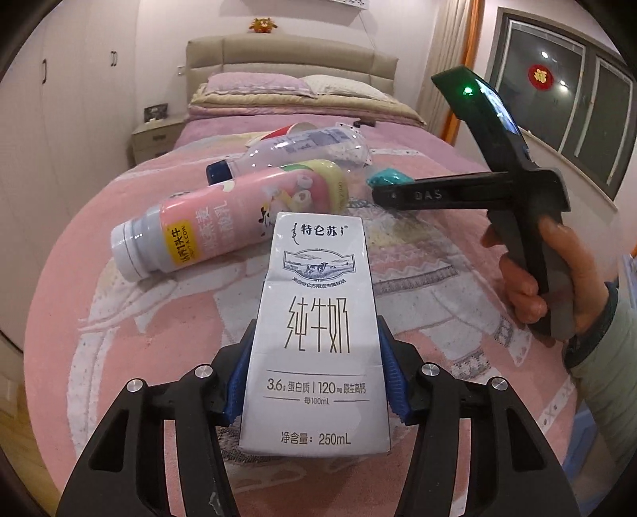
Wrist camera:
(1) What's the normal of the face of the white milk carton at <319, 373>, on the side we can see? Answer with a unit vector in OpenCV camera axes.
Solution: x=0.06, y=-0.71, z=-0.70
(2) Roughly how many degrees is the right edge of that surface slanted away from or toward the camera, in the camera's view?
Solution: away from the camera by 4°
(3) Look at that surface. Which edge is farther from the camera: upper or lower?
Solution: the upper edge
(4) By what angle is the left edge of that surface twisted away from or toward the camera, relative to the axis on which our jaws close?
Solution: toward the camera by 3°
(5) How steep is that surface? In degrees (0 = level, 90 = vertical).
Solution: 5°
